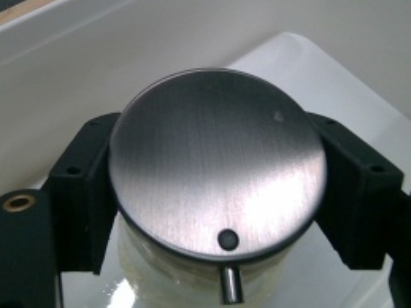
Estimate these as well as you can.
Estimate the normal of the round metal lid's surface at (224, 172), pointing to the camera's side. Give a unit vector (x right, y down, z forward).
x=0.07, y=-0.50, z=-0.86
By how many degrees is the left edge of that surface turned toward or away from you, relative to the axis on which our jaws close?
0°
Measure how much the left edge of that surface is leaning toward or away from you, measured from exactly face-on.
8° toward
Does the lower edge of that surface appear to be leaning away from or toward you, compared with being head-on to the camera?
toward
